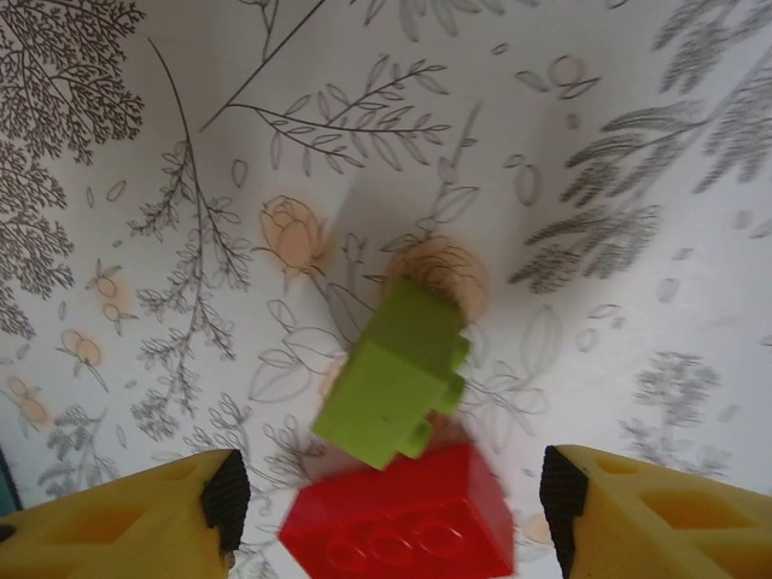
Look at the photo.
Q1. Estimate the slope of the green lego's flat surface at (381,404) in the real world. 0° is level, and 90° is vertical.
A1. 2 degrees.

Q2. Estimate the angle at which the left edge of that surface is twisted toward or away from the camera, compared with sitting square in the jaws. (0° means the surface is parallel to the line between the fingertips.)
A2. Away from the camera by 13 degrees.

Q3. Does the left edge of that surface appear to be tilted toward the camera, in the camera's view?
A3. Nope.

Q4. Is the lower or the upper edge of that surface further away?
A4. The lower edge.

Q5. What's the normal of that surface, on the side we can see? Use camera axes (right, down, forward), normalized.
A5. [-0.22, 0.40, -0.89]

